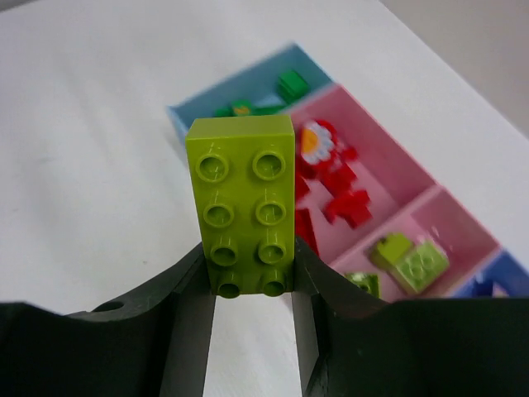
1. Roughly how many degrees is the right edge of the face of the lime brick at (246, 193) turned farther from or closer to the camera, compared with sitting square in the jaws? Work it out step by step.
Normal (right, down, forward): x=0.06, y=0.44, z=-0.90
Line between the fingertips: x=1.00, y=-0.01, z=-0.01
Result: 4° farther from the camera
